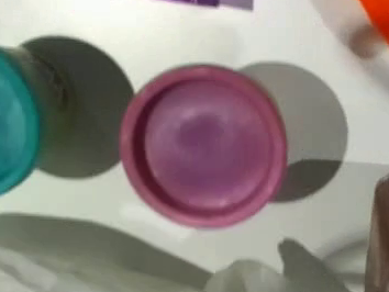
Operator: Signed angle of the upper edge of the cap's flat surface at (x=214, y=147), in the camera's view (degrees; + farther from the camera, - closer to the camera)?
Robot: -12
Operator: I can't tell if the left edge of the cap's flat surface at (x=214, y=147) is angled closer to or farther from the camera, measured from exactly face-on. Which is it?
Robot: Farther
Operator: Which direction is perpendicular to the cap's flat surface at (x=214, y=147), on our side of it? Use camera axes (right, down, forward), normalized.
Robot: x=-0.25, y=0.21, z=-0.94
